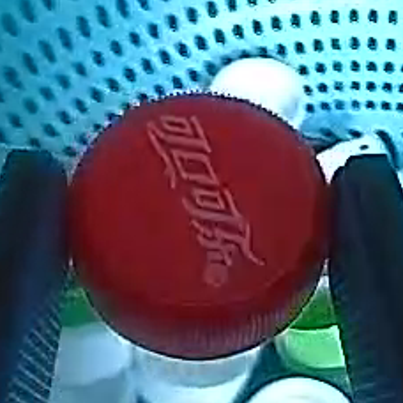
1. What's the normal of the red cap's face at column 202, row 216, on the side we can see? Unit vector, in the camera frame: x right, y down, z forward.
x=-0.04, y=-0.40, z=-0.92
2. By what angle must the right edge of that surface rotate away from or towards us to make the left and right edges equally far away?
turn it away from us by 3 degrees
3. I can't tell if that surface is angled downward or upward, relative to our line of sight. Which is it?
up
